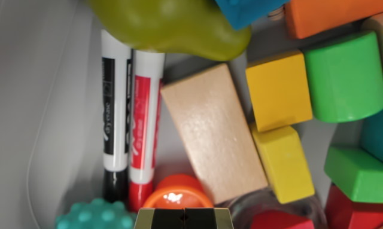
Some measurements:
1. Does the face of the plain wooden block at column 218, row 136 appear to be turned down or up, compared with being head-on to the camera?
Down
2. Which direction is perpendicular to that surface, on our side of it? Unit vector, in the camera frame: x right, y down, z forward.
[-0.04, 0.23, -0.97]
